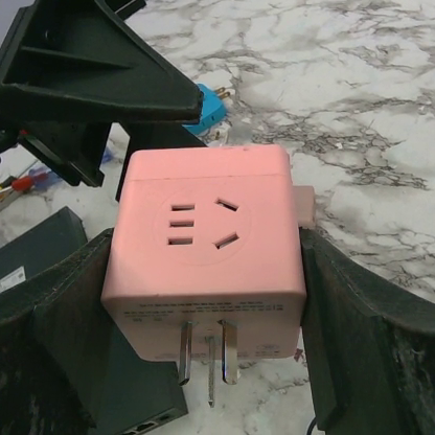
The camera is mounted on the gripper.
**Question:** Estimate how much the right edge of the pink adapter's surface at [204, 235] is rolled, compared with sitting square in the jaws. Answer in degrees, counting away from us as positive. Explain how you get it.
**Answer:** Normal (right, down, forward): x=-0.08, y=-0.58, z=-0.81
Line between the fingertips: x=1.00, y=-0.01, z=-0.05
Result: -2

